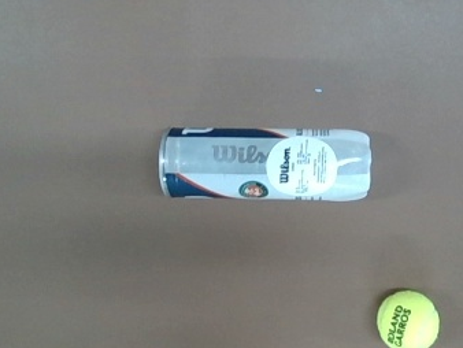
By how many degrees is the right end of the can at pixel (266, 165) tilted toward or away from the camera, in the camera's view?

3° toward the camera.

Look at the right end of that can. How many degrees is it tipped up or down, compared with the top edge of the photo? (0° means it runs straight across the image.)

1° down.

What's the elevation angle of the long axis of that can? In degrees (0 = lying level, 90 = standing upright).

2°.

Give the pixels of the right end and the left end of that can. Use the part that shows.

(370, 167) and (159, 163)

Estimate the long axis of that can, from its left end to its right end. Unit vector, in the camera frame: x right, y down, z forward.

(0.99, 0.02, -0.12)

